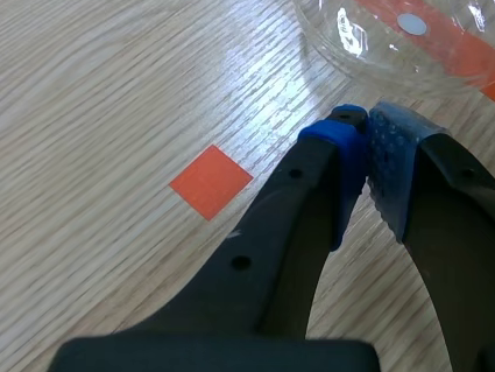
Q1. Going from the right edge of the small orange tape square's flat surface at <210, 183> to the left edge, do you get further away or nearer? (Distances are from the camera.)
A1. Further away.

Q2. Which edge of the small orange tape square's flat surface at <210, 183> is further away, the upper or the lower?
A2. Upper.

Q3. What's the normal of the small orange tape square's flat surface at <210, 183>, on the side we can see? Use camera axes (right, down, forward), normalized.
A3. [-0.17, -0.34, -0.93]

